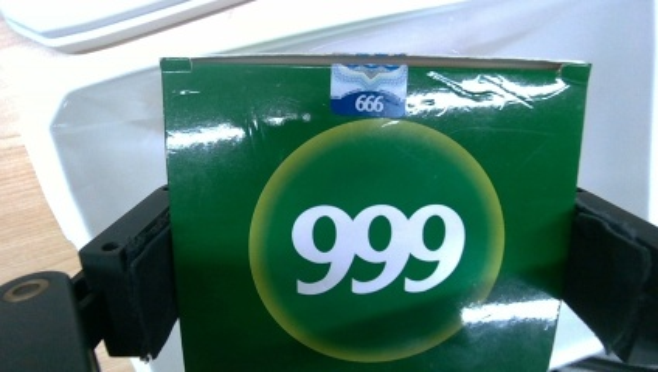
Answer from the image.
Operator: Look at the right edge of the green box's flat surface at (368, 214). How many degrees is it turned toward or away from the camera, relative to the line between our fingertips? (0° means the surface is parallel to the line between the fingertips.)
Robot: 3° away from the camera
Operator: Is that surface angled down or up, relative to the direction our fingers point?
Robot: up
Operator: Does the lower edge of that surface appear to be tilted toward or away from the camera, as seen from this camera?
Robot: away from the camera
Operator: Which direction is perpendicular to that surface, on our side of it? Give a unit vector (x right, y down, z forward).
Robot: (0.06, 0.16, -0.99)
